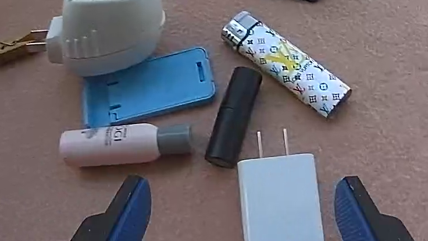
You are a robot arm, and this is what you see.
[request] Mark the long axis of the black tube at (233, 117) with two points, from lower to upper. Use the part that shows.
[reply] (219, 166) and (248, 67)
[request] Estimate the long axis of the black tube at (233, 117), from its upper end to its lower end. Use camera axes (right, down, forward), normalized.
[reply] (-0.29, 0.90, -0.32)
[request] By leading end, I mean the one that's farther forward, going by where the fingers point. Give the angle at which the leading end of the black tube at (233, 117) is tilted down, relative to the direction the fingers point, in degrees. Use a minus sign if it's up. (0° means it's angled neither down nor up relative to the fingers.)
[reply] -50
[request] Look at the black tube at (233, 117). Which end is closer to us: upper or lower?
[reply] lower
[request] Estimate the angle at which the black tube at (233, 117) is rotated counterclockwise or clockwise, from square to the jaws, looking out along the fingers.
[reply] clockwise by 19°
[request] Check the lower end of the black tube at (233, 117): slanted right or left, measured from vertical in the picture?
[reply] left
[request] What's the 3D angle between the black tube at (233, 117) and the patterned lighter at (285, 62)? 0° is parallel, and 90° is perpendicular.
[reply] 60°
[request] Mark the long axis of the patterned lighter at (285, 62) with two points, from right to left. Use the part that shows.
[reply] (340, 106) and (229, 19)
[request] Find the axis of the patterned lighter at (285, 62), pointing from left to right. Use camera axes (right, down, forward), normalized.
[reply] (0.67, 0.64, -0.39)
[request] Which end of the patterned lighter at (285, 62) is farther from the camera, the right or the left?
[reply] left
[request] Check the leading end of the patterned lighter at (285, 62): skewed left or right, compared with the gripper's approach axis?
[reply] left
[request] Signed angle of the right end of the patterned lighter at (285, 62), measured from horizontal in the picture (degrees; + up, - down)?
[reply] -38
